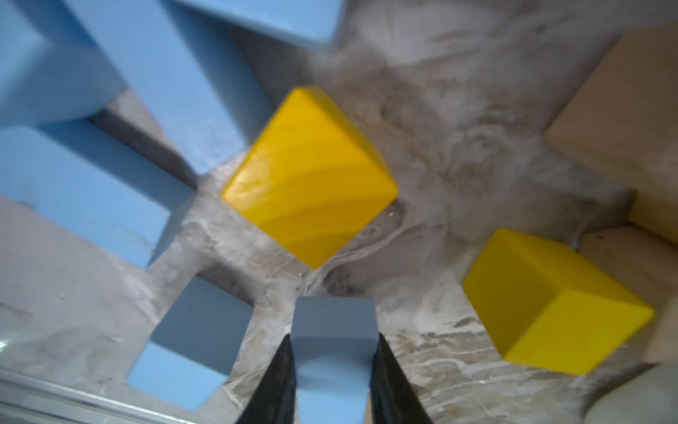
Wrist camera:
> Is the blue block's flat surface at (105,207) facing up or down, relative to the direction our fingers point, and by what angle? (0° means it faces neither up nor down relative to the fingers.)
down by 1 deg
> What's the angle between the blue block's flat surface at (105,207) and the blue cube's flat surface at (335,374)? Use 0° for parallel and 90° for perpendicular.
2 deg
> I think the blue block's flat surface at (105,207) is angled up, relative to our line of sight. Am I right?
no
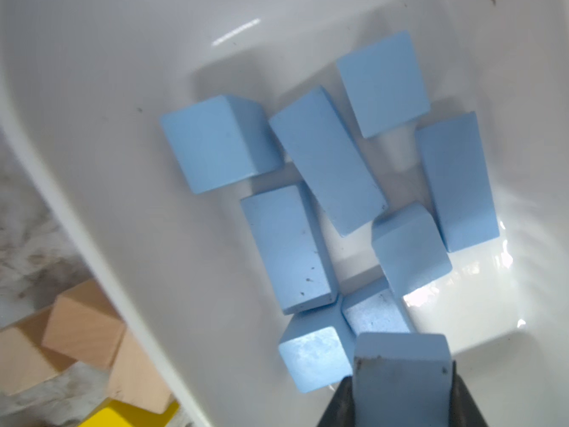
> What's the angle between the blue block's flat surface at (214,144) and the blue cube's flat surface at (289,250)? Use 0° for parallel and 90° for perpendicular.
2 deg
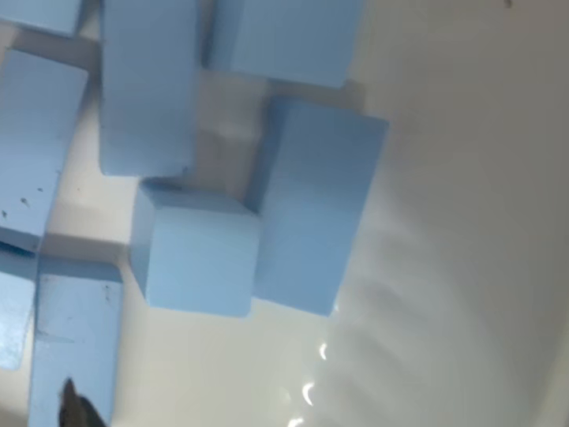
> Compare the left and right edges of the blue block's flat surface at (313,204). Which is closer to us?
the left edge
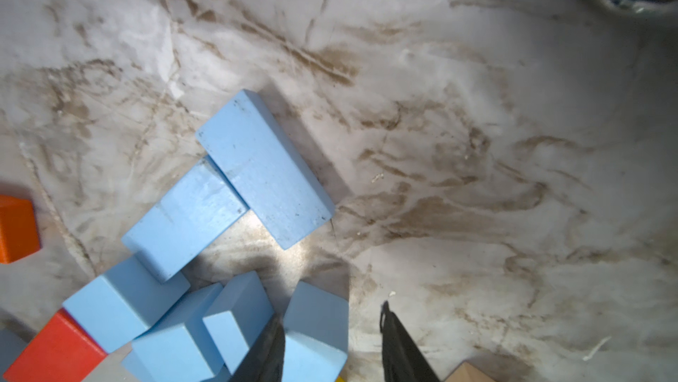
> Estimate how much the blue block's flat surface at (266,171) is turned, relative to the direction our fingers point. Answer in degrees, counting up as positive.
12
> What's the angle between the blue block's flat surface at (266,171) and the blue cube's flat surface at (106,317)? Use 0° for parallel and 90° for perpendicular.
0 deg
